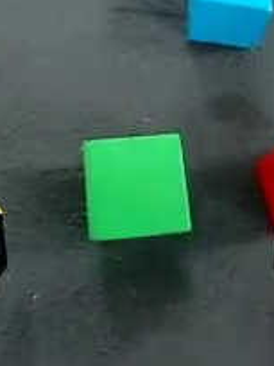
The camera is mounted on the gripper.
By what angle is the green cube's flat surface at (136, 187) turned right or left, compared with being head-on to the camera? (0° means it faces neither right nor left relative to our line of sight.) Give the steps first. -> Normal (right, down, forward): [0.01, -0.16, -0.99]
Result: 1 deg right
